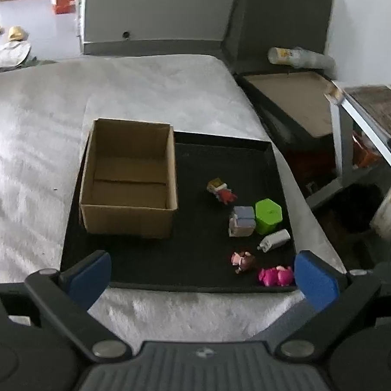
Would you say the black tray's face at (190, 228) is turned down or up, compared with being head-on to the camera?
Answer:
up
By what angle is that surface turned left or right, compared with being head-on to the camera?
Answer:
11 deg right
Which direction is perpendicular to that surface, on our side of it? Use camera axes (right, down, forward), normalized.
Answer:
x=0.18, y=-0.60, z=-0.78
